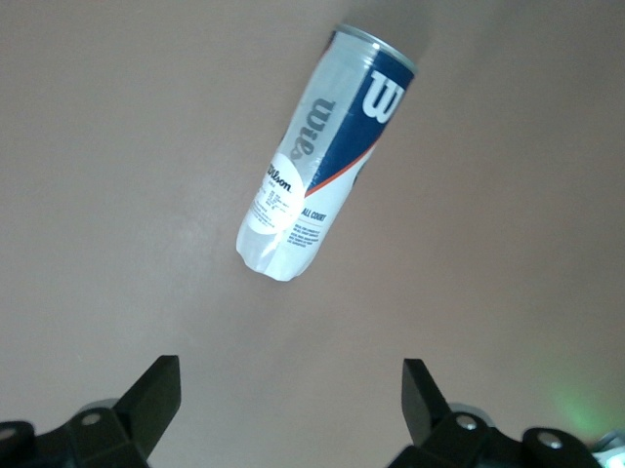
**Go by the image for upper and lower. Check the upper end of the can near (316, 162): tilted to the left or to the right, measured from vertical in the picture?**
right

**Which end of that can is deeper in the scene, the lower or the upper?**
the lower end

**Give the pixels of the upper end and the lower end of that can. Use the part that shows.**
(381, 40) and (258, 272)

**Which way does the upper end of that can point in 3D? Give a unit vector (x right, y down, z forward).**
(0.47, -0.83, -0.30)

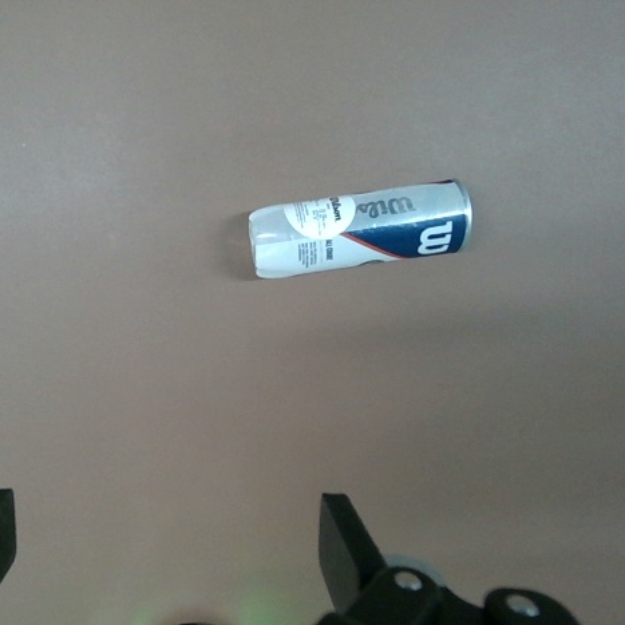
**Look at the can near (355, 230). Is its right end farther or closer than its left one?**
farther

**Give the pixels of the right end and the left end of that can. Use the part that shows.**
(472, 210) and (251, 248)

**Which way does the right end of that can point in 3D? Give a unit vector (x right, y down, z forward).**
(0.97, -0.16, 0.16)

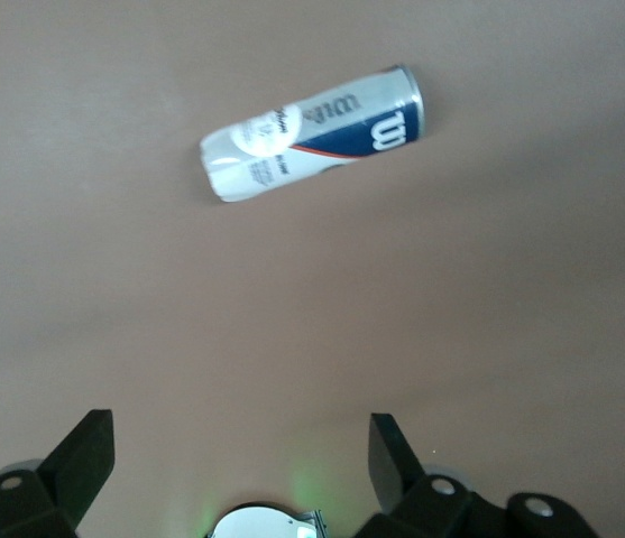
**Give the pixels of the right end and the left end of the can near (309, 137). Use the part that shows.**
(420, 94) and (207, 176)

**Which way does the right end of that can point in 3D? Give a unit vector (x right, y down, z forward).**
(0.94, -0.33, -0.02)

